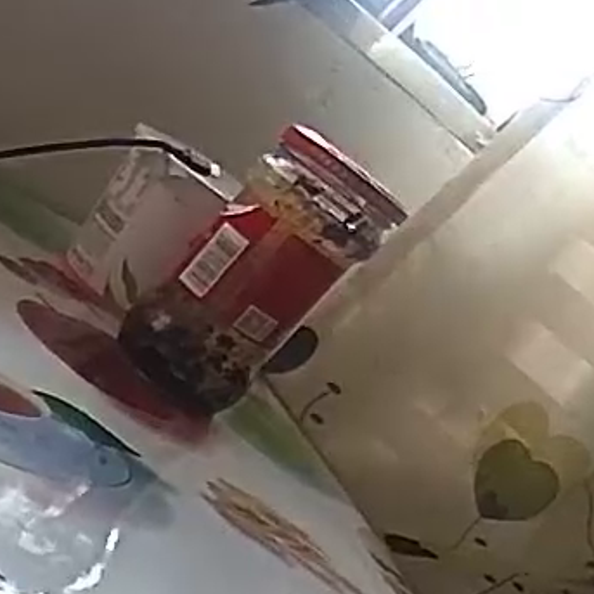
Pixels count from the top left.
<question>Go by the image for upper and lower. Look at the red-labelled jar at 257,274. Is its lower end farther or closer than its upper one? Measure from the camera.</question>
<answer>Farther.</answer>
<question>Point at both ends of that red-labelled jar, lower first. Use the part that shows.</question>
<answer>158,387 and 360,166</answer>
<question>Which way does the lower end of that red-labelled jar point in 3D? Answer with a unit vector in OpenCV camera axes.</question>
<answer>(-0.65, 0.75, 0.13)</answer>
